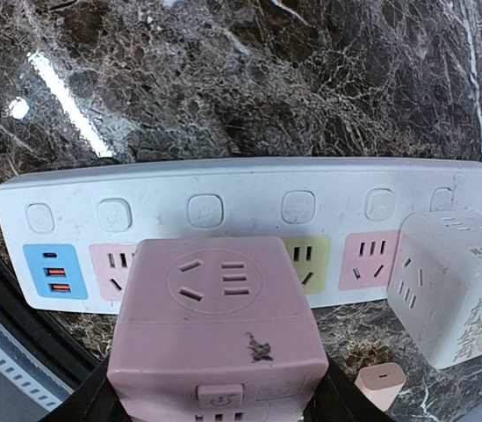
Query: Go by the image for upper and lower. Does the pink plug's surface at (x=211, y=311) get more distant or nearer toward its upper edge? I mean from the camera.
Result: more distant
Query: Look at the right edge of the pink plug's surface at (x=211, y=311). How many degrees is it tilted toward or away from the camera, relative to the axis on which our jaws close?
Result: 0 degrees
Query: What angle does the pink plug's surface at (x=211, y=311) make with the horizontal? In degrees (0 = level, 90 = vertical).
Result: 80 degrees
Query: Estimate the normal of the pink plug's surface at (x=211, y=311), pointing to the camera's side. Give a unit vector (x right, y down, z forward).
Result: x=0.04, y=-0.87, z=-0.50
